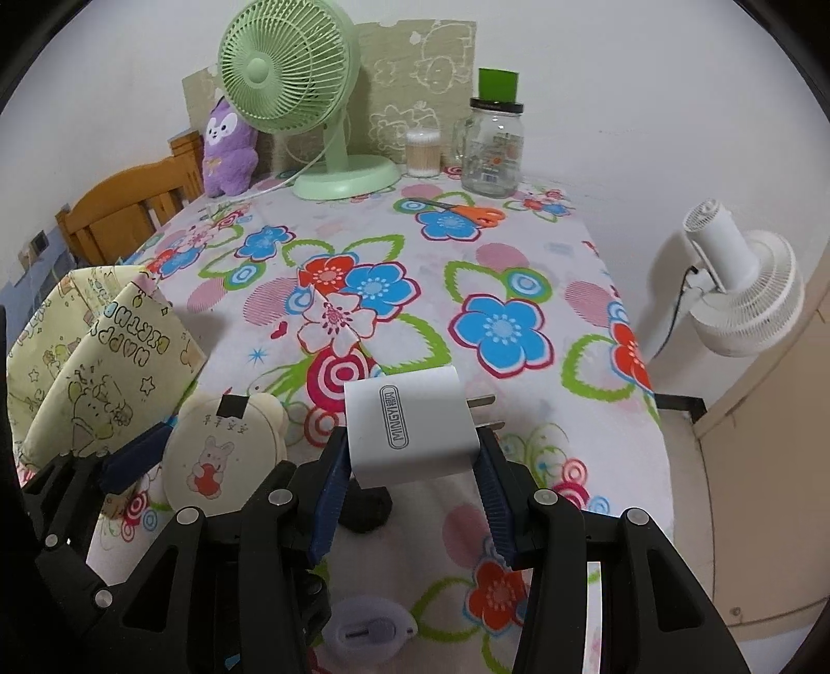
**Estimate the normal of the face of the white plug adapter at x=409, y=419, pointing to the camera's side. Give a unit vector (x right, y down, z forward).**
(-0.03, -0.68, -0.74)

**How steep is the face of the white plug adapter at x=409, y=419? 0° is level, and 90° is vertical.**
1°

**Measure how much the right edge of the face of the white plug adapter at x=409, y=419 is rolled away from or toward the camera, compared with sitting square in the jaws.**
2° toward the camera

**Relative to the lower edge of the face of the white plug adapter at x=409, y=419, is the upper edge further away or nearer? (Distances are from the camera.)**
further away

